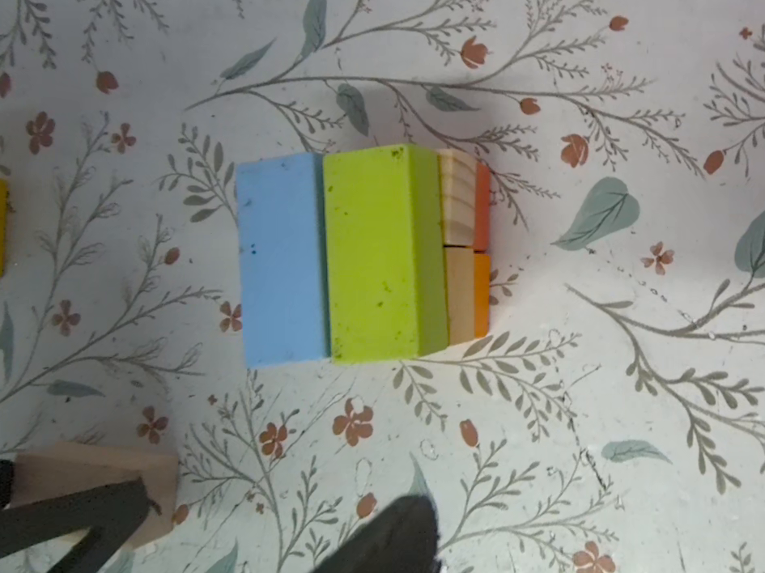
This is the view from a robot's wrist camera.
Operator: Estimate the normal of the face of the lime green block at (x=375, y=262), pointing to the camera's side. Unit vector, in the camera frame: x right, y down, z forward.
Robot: [-0.63, 0.04, -0.78]
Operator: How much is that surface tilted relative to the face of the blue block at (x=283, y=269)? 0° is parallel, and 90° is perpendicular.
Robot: 1°.
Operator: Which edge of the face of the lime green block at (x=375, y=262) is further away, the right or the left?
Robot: Left.
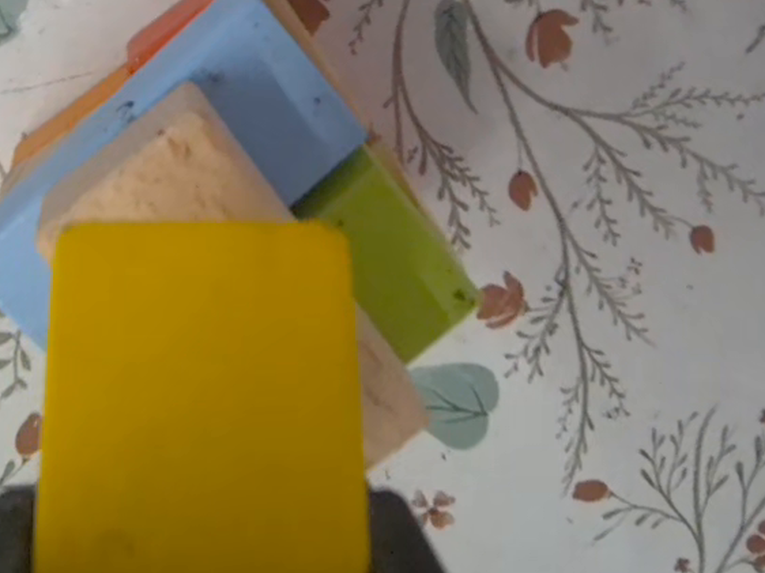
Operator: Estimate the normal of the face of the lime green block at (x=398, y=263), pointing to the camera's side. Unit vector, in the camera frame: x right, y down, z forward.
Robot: [0.27, 0.42, -0.86]
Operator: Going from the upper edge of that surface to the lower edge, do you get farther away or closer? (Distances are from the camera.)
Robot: Farther away.
